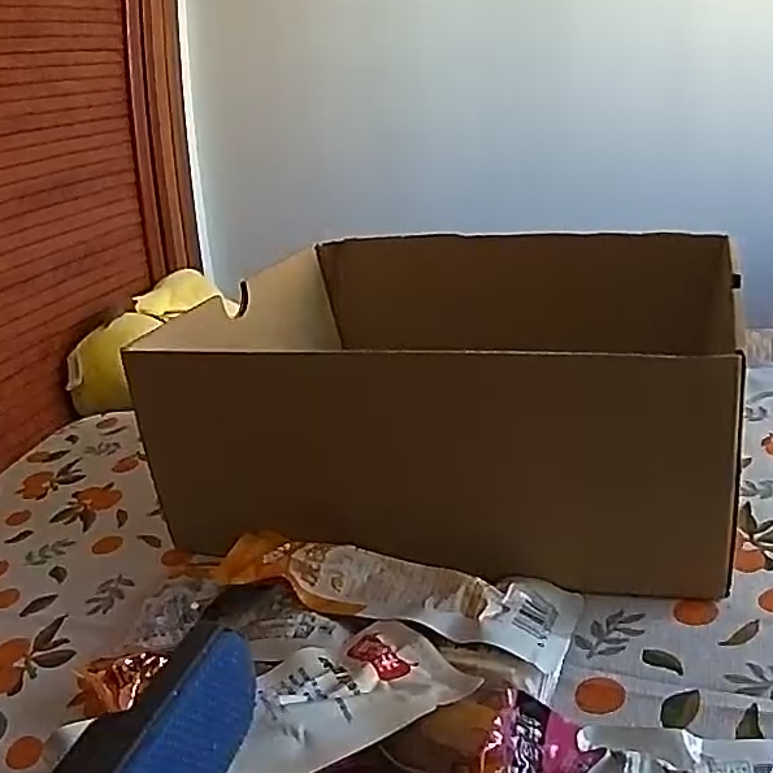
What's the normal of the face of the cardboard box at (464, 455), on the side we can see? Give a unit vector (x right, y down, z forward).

[-0.36, 0.42, -0.83]

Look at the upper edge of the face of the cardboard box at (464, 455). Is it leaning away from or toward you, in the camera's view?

toward

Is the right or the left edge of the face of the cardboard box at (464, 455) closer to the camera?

right

